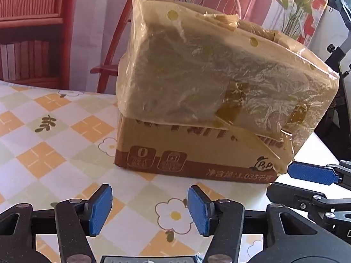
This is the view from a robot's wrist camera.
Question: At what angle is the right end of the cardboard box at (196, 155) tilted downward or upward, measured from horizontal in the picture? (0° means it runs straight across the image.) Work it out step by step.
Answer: Ends: right (278, 167); left (114, 142)
Result: 9 deg down.

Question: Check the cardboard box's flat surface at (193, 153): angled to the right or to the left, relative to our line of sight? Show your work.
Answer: Normal (right, down, forward): x=0.11, y=0.65, z=-0.75
Result: Right.

